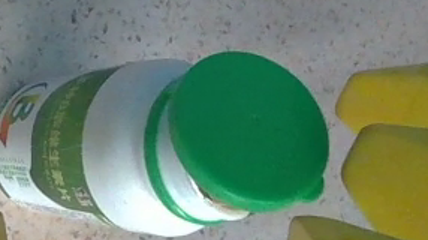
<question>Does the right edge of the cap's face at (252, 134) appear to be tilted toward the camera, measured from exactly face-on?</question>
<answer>no</answer>
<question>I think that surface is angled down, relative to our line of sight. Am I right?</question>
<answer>no</answer>
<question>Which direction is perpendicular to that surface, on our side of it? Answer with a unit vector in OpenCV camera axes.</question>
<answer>(0.37, -0.42, -0.83)</answer>
